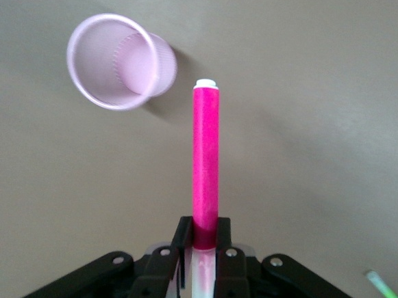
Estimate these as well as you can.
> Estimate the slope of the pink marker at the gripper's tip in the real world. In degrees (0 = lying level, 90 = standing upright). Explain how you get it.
Ends: lower (205, 249); upper (207, 79)
Axis, upper to lower (right, down, forward): [-0.01, 1.00, 0.02]
Up: [-0.13, 0.29, -0.95]
Result: 16°
